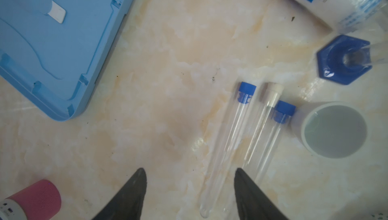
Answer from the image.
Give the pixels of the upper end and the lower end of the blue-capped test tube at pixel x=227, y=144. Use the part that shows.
x=248, y=83 and x=201, y=216

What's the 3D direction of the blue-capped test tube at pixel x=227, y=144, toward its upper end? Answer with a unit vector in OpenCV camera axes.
(0.29, -0.93, -0.25)

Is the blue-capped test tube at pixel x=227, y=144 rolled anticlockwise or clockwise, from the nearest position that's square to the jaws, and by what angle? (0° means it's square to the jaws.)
17 degrees clockwise

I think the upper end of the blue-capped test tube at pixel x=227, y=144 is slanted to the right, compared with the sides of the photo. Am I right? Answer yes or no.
yes

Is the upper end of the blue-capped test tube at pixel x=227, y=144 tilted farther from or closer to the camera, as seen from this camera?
closer to the camera

